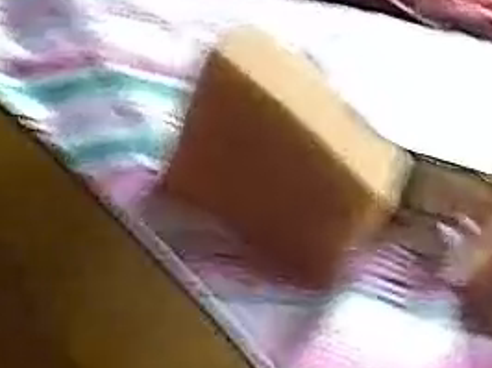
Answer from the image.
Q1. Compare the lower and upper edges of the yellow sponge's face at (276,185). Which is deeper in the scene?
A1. lower

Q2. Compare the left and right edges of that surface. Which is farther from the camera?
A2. left

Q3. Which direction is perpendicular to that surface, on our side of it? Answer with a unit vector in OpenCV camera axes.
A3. x=-0.32, y=0.25, z=-0.91

